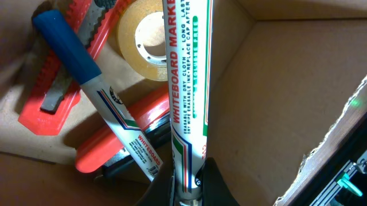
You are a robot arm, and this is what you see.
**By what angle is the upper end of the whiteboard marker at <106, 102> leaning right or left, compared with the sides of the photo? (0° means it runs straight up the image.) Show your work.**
Ends: upper <44, 12>; lower <158, 175>
Result: 35 degrees left

